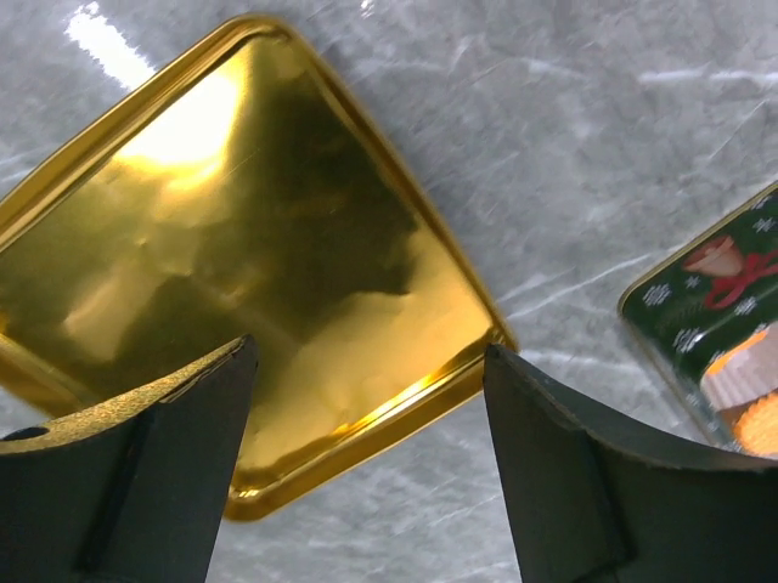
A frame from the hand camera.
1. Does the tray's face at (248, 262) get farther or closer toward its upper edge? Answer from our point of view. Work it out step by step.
Normal (right, down, forward): x=0.13, y=0.50, z=-0.86
Result: Closer.
